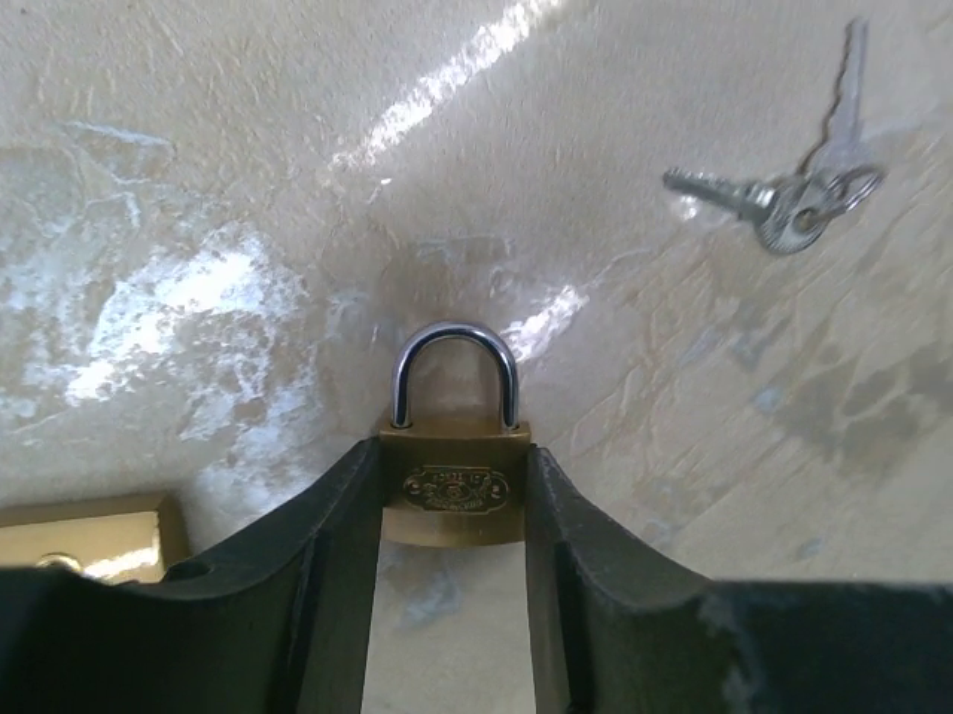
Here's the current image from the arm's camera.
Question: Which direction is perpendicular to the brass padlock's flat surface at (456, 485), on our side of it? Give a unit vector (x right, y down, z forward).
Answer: (-0.01, 0.19, -0.98)

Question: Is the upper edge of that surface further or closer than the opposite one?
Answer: Closer

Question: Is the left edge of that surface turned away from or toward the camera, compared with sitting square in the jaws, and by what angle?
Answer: 0 degrees

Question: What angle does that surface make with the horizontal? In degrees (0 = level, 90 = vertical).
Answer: 8 degrees

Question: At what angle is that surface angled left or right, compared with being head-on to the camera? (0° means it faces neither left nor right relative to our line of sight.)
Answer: 3 degrees left

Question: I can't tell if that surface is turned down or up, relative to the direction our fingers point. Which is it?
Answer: Up

